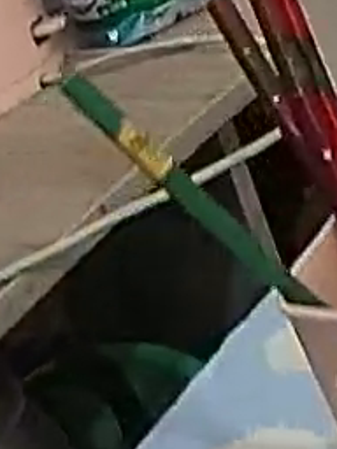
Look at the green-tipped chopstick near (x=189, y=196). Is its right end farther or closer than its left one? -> Farther
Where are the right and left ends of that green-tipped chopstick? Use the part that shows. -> (x=317, y=312) and (x=66, y=76)
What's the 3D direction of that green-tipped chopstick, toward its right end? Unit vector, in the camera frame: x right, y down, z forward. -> (0.71, 0.61, 0.35)
